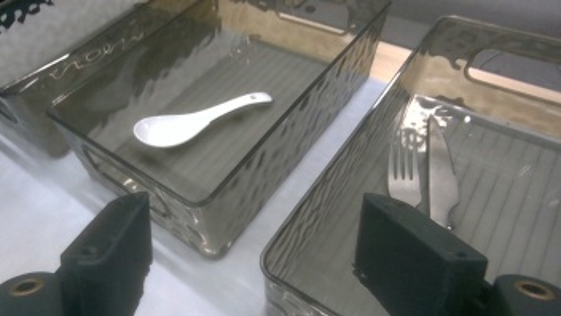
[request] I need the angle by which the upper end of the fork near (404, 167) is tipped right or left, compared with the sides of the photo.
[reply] Left by 2°
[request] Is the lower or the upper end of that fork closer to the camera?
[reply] Lower
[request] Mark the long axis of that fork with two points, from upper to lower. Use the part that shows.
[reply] (402, 128) and (405, 206)
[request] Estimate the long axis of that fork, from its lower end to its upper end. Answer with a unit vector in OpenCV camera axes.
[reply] x=0.16, y=-0.74, z=0.66
